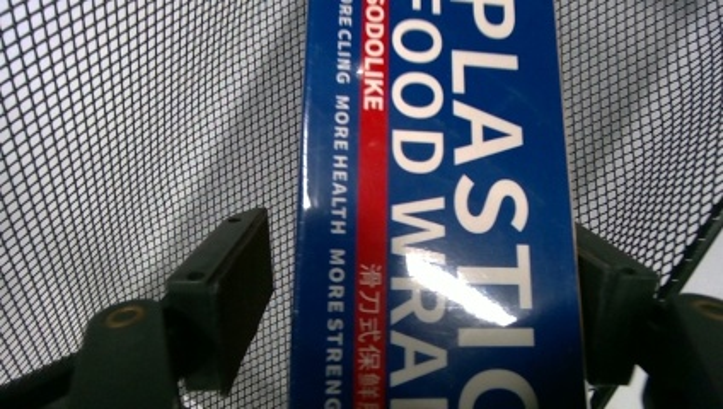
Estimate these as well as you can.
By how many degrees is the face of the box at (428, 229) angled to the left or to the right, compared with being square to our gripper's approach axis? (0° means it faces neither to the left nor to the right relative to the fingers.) 2 degrees to the right.
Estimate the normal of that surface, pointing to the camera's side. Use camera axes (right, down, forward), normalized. x=0.05, y=-0.15, z=-0.99
